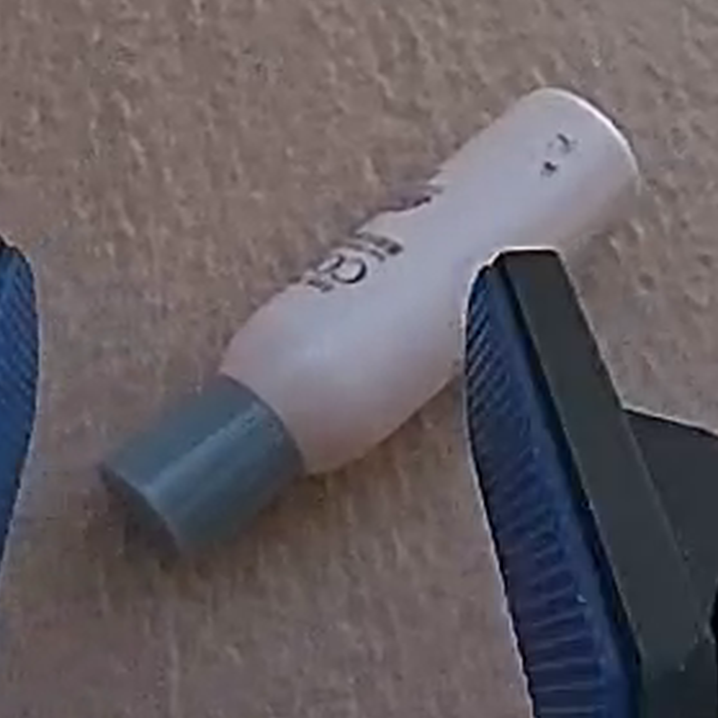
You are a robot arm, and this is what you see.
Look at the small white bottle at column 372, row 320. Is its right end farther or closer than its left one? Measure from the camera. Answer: Farther.
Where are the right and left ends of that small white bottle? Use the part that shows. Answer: column 592, row 102 and column 144, row 530
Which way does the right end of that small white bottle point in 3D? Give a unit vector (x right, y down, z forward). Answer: [0.68, -0.66, 0.30]
